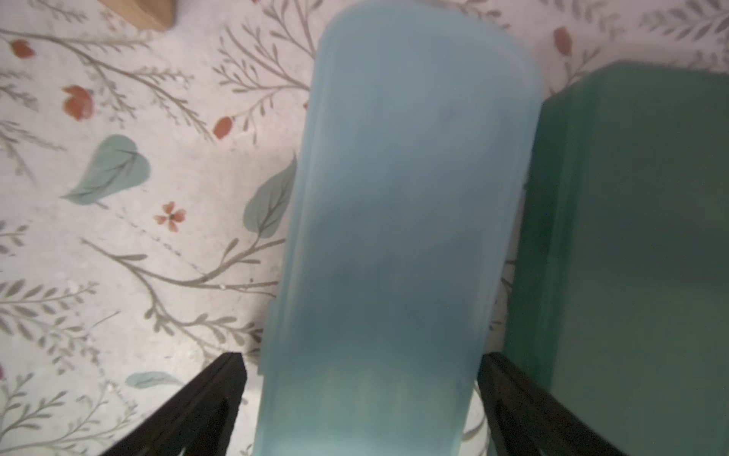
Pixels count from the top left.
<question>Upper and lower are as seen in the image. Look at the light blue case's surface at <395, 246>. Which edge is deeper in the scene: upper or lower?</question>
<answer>the lower edge</answer>
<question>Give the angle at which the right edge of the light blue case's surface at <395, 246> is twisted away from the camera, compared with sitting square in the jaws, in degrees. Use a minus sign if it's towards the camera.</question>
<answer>2</answer>
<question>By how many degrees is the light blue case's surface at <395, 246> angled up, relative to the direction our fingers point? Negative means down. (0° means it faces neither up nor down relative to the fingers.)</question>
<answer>21</answer>
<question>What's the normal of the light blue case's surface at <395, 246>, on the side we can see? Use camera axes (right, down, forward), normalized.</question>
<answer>x=0.04, y=0.12, z=-0.99</answer>
